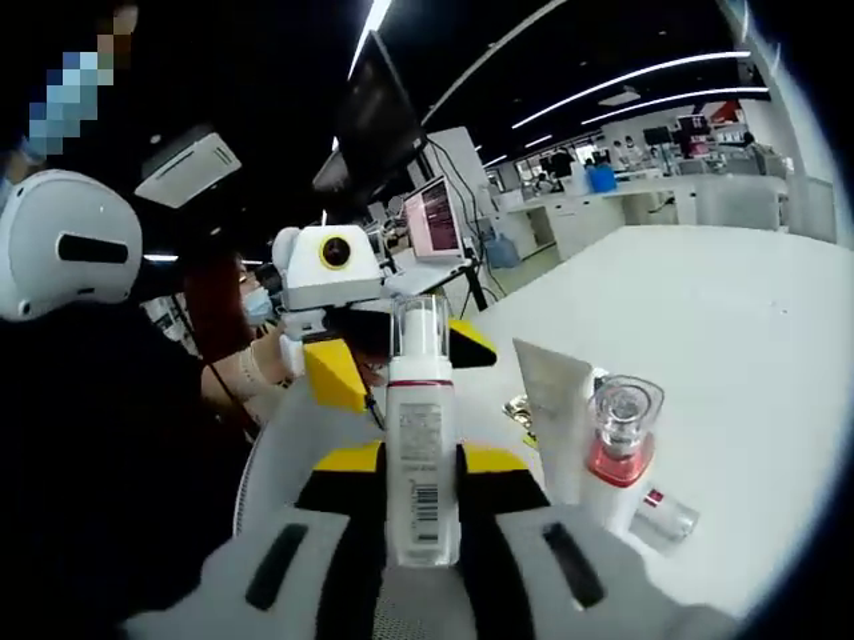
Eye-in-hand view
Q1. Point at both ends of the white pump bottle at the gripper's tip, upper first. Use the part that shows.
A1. <418, 296> and <424, 568>

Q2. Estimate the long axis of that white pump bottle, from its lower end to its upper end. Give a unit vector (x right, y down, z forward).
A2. [-0.02, -0.94, 0.35]

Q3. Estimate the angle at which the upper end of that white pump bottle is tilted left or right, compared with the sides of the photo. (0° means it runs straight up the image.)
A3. Left by 1 degree

